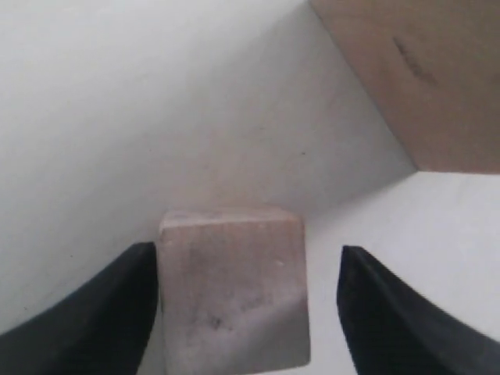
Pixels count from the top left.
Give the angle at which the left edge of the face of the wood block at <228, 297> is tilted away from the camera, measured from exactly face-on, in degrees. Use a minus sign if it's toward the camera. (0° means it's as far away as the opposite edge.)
-5
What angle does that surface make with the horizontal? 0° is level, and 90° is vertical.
3°
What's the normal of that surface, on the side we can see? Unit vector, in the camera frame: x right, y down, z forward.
(0.13, 0.03, -0.99)
